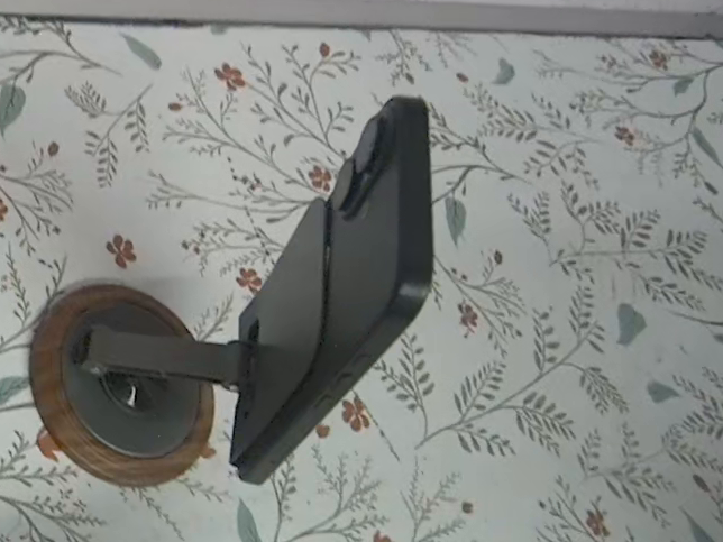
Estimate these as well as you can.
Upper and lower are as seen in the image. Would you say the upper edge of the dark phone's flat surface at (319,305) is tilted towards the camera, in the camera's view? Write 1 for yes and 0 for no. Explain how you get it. Normal (right, down, forward): [-0.93, -0.17, -0.33]
Result: 0
